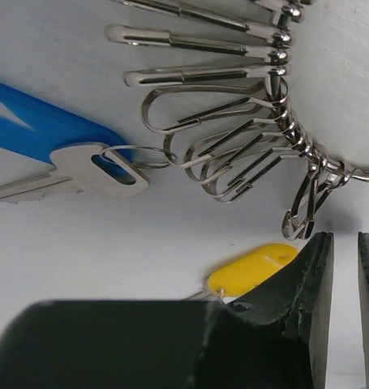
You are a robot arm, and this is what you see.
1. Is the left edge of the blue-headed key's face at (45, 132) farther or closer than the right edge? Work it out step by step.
Normal (right, down, forward): x=-0.16, y=0.74, z=-0.65
Result: Farther
